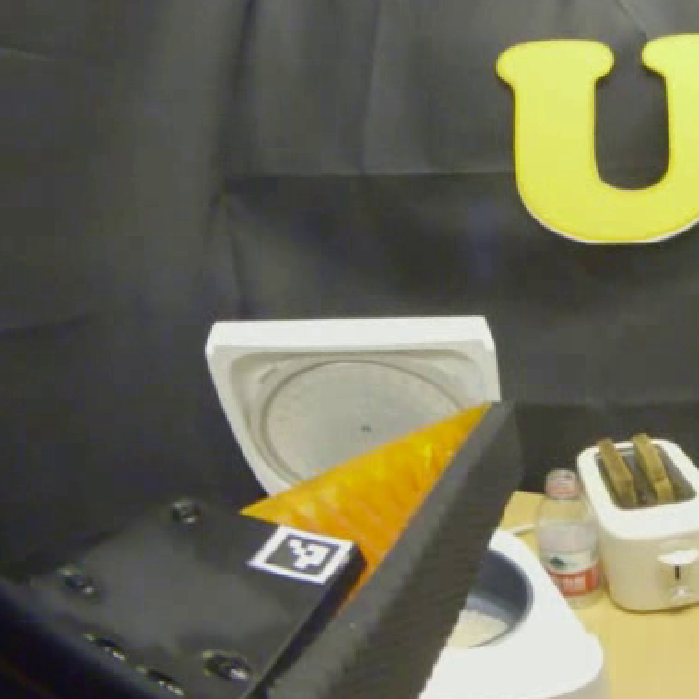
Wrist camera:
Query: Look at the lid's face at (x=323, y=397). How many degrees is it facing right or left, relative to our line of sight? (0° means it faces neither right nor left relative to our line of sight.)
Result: 0°
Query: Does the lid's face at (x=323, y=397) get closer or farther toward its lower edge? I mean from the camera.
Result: Farther
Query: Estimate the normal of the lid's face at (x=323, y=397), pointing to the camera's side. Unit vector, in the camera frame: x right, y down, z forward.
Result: (0.03, 0.56, -0.83)
